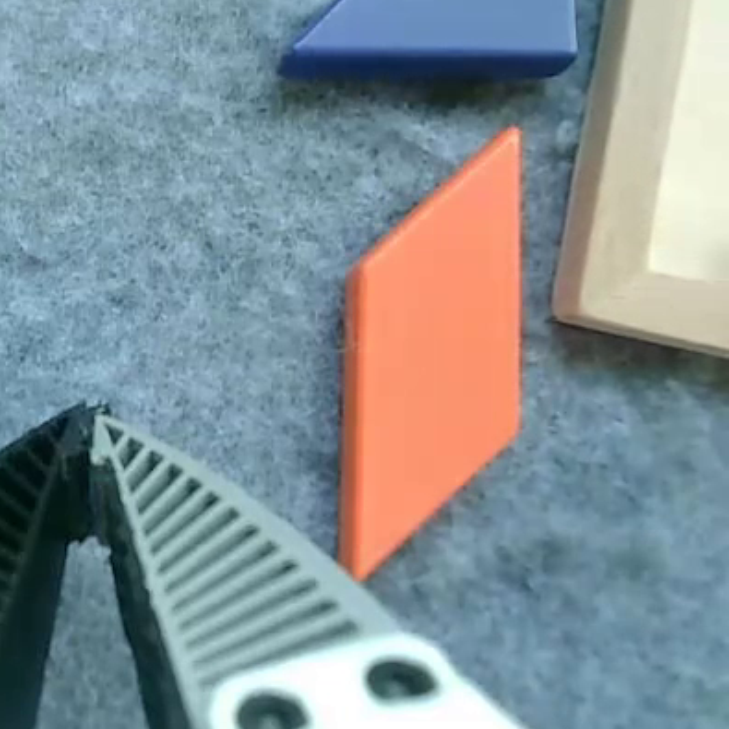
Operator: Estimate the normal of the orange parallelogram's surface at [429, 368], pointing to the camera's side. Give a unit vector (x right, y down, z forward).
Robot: x=0.29, y=-0.01, z=-0.96
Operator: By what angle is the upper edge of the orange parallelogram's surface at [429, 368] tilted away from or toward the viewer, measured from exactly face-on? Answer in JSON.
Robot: {"direction": "none", "degrees": 0}
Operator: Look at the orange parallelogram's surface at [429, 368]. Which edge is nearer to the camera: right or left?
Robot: Left
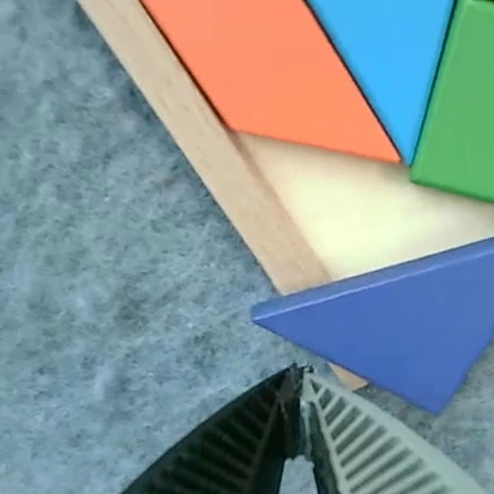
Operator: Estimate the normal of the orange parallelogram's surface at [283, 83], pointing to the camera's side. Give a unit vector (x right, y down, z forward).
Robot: x=-0.22, y=0.24, z=-0.94
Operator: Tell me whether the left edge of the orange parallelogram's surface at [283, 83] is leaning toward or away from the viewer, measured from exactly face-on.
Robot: Away
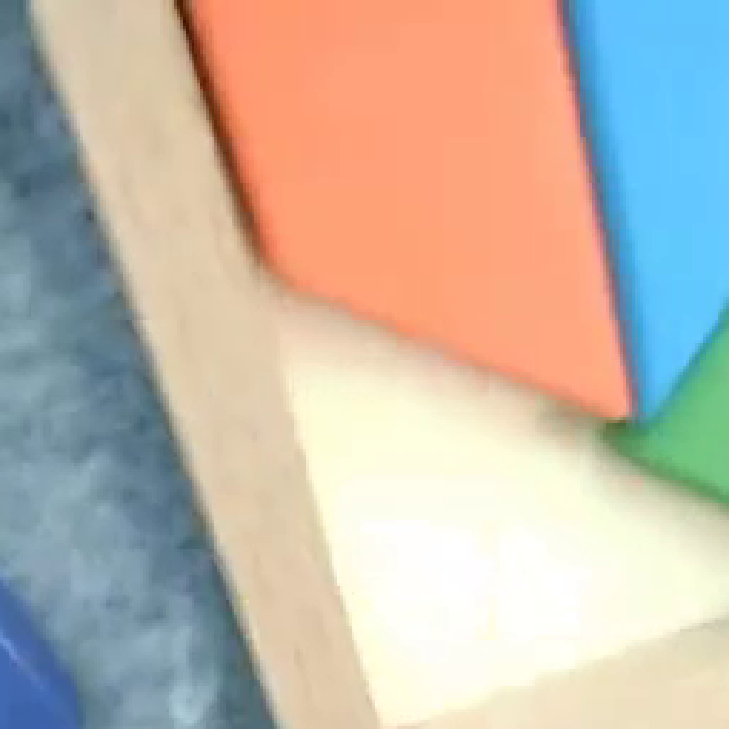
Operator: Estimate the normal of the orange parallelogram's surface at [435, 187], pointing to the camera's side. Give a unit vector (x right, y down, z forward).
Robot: x=0.27, y=0.28, z=-0.92
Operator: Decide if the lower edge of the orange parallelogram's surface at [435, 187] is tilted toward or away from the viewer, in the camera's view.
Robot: Away
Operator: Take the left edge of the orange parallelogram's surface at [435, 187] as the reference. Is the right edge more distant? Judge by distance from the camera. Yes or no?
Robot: Yes
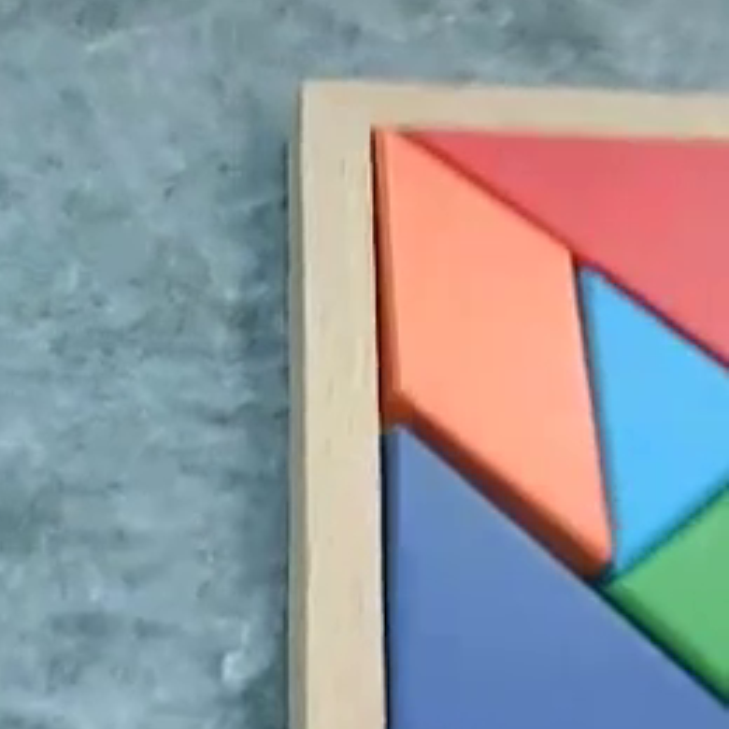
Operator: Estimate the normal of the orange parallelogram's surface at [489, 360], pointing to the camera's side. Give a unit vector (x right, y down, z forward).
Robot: x=0.25, y=-0.54, z=-0.80
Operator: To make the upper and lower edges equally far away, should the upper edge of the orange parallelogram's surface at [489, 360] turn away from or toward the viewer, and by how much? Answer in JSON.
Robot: {"turn": "toward", "degrees": 34}
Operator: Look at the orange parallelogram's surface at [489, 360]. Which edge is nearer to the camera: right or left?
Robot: Left
